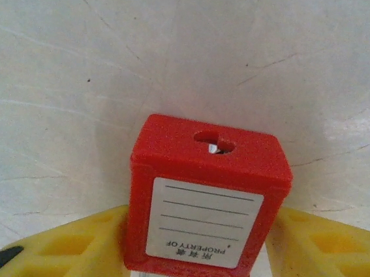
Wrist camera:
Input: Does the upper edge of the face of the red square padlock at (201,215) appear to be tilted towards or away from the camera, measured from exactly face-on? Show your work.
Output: Normal (right, down, forward): x=-0.08, y=0.50, z=-0.86
Result: towards
